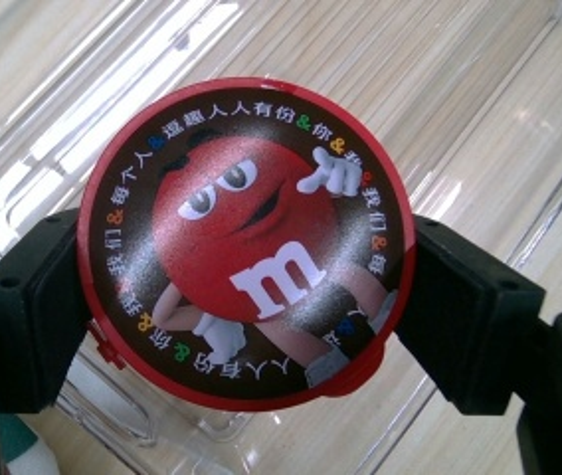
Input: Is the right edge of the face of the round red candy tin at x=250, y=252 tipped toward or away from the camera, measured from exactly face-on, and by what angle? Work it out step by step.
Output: Normal (right, down, forward): (0.18, -0.07, -0.98)
Result: 6 deg away from the camera
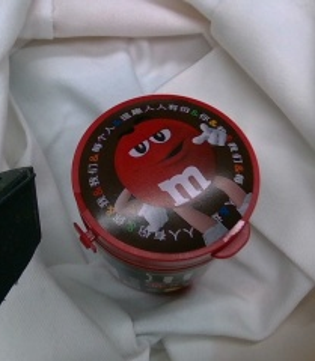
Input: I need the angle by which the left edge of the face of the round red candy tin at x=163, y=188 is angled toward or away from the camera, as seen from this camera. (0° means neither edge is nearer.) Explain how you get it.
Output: Normal (right, down, forward): (0.01, -0.42, -0.91)
Result: 2 deg toward the camera
